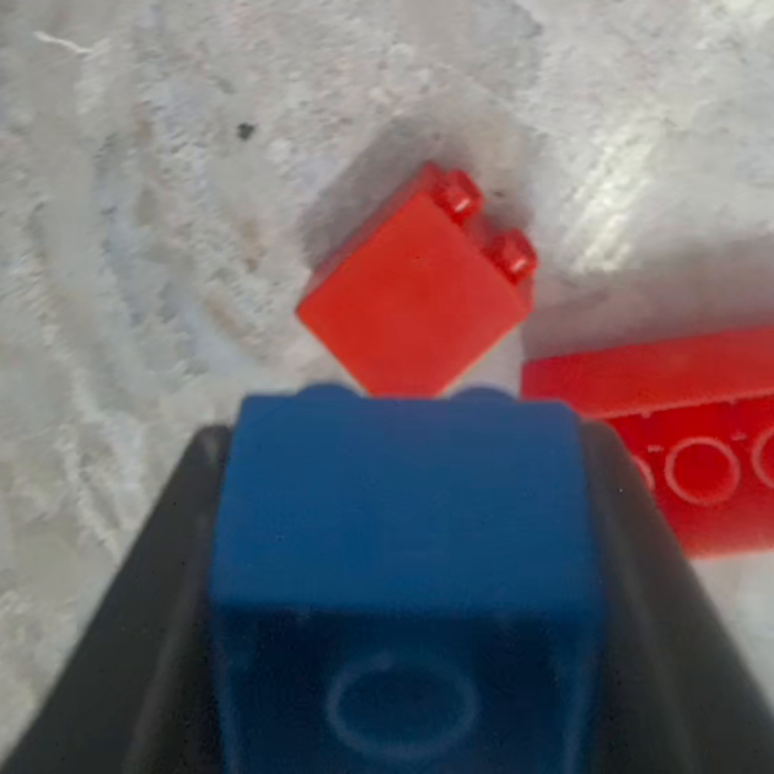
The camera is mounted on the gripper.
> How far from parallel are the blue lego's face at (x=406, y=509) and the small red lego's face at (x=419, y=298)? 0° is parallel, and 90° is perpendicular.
66°
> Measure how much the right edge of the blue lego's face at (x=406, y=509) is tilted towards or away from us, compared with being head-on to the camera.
away from us by 5°
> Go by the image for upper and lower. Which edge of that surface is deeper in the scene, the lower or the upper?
the upper edge
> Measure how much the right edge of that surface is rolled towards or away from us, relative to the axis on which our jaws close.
away from us by 4°
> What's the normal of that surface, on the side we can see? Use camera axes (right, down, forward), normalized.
x=0.06, y=-0.50, z=-0.86
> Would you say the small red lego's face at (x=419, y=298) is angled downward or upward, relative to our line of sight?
downward
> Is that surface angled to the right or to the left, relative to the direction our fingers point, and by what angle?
to the left by 11°
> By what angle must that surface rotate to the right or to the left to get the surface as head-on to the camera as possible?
turn it to the right by 10°
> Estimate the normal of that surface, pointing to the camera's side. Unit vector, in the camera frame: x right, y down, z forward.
x=-0.18, y=0.56, z=-0.81
